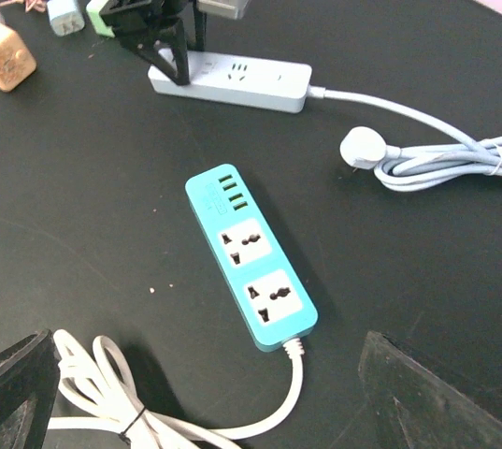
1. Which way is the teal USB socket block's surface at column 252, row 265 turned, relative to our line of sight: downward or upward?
up
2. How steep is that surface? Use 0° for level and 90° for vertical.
1 degree
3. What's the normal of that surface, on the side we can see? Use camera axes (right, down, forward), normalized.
[-0.03, -0.43, -0.90]
